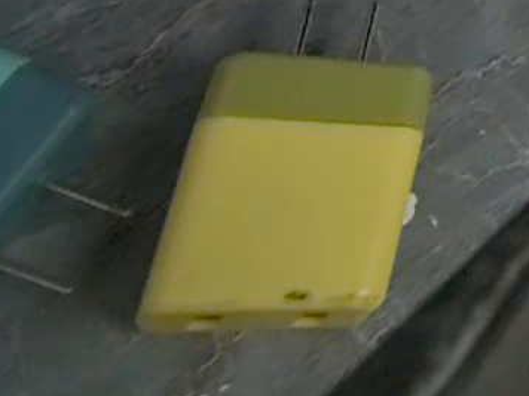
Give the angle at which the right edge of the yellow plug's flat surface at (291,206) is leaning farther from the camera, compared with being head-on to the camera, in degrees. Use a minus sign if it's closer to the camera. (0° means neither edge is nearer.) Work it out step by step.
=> Normal (right, down, forward): x=0.09, y=-0.17, z=-0.98
Result: 6
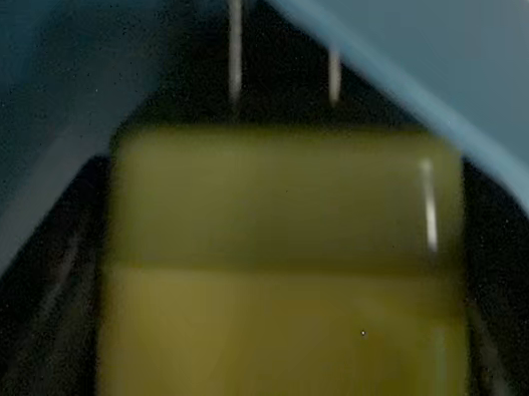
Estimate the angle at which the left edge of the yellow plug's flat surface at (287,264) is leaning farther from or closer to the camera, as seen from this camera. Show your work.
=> Normal (right, down, forward): x=-0.05, y=0.21, z=-0.98
Result: 1 deg farther from the camera
